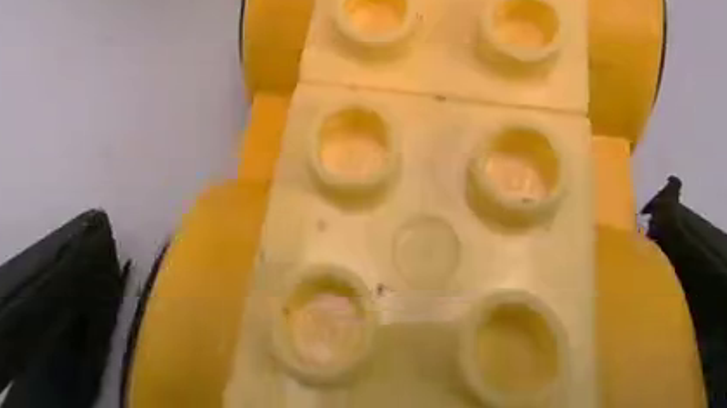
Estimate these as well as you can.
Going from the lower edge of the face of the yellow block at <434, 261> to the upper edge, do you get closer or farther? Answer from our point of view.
Farther
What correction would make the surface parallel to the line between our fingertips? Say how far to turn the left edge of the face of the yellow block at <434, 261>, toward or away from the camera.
Turn it away from the camera by 2°
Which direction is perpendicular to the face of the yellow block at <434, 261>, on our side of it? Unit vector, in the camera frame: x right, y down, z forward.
[0.00, -0.26, -0.97]
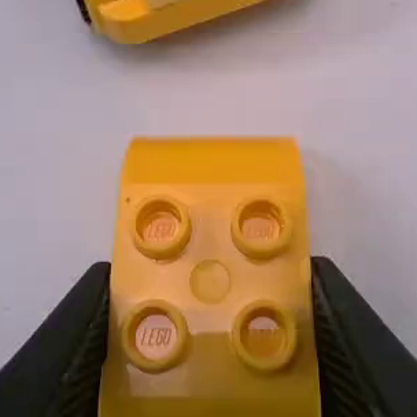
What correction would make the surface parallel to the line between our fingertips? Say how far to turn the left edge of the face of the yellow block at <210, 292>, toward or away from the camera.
Turn it away from the camera by 1°
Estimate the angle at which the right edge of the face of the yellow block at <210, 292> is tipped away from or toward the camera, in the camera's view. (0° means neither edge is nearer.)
0°
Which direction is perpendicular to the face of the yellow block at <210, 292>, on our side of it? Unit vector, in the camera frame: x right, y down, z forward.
[0.00, -0.24, -0.97]
